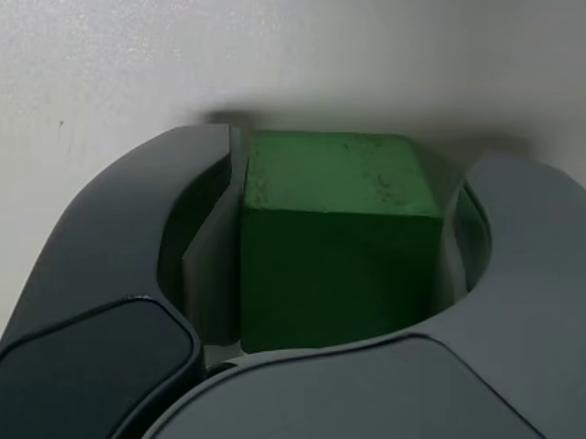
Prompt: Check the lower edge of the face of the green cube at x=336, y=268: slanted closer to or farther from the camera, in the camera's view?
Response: Farther

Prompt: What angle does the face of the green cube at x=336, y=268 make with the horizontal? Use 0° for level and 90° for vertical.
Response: 7 degrees

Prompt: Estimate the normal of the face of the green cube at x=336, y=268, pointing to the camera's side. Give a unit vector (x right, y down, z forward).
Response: x=0.02, y=0.45, z=-0.89

